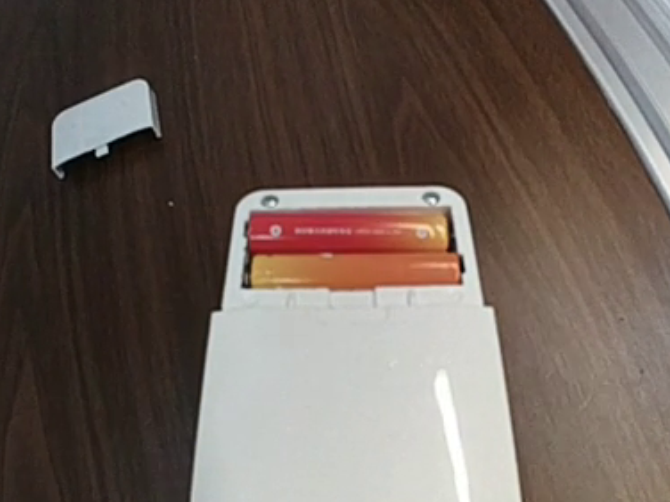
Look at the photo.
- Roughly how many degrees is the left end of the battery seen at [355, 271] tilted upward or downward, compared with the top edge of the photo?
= 0°.
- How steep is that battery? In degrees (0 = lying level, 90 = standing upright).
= 8°.
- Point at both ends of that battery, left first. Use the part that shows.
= [250, 272] and [460, 270]
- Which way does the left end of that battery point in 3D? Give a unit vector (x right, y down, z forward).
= (-1.00, 0.01, 0.03)
